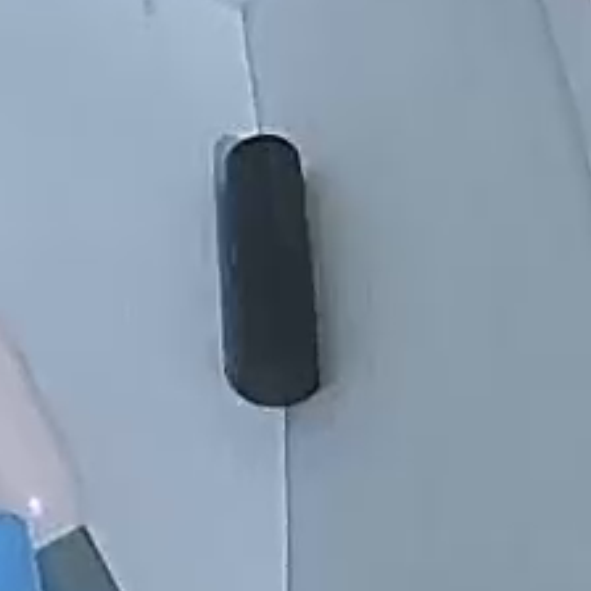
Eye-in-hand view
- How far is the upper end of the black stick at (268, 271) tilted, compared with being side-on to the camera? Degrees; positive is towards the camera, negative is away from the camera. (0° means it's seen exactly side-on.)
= -28
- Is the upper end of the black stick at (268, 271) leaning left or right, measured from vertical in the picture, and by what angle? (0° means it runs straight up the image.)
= 3 deg left
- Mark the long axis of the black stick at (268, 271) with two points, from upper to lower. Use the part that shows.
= (257, 130) and (274, 411)
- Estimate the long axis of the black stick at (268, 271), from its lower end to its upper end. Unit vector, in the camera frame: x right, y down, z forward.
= (-0.06, -0.89, 0.46)
